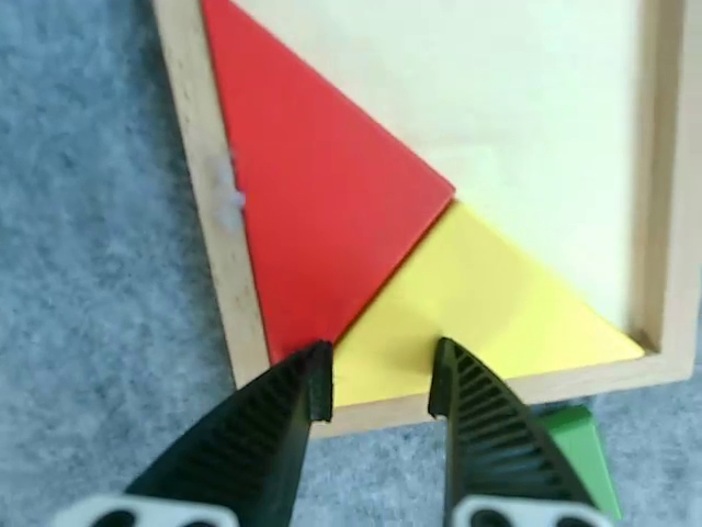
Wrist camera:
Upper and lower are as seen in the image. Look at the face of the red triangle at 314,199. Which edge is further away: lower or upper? the lower edge
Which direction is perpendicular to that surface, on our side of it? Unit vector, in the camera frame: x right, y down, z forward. x=0.06, y=0.29, z=-0.96
